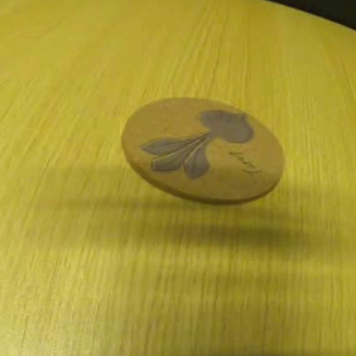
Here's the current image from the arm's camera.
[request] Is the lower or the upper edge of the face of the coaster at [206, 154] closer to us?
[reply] lower
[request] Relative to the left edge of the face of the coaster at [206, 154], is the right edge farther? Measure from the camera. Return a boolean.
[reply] true
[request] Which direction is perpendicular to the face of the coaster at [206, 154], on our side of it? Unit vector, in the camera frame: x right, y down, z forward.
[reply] x=0.22, y=-0.63, z=-0.75
